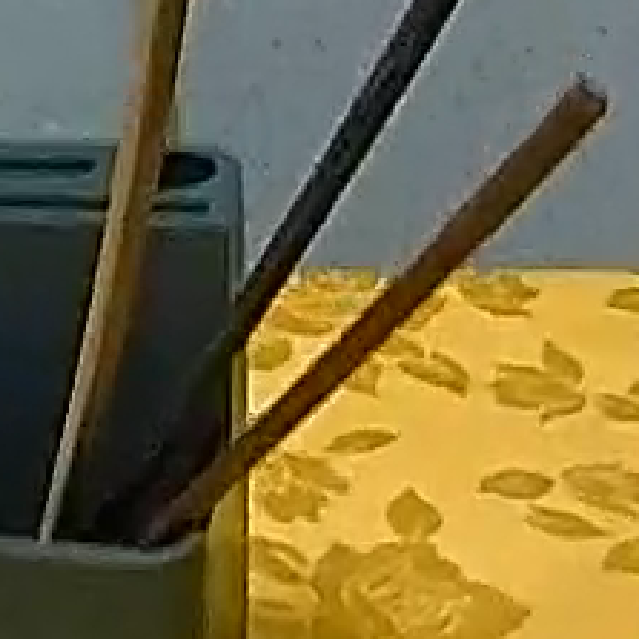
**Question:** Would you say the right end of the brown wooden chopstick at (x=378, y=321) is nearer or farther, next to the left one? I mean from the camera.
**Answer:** Nearer

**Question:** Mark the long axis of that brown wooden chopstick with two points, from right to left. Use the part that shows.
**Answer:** (x=600, y=90) and (x=145, y=544)

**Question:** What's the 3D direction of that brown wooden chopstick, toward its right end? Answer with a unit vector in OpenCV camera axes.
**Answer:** [0.54, -0.55, -0.64]

